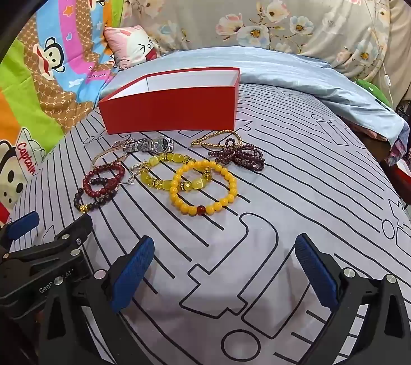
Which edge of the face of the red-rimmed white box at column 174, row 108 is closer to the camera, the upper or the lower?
The upper edge.

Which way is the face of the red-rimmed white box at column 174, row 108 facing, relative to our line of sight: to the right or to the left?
To the left.

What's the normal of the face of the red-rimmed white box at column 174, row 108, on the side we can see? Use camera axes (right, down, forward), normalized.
[-0.18, 0.73, -0.65]

